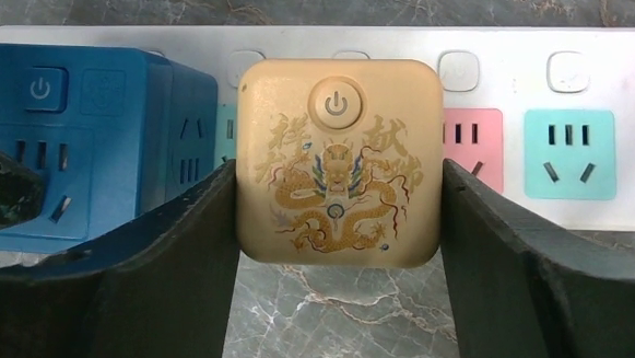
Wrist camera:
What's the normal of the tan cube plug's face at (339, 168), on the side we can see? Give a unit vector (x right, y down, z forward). x=-0.08, y=0.06, z=-0.99
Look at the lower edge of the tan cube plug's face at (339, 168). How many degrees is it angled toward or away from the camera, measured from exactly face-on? 2° away from the camera
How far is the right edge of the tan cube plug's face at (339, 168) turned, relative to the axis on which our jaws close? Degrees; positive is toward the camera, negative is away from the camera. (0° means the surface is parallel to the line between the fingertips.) 1
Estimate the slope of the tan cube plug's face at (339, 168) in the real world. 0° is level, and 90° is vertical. 3°
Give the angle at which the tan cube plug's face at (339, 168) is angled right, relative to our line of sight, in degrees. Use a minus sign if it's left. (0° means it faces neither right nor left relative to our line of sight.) -2
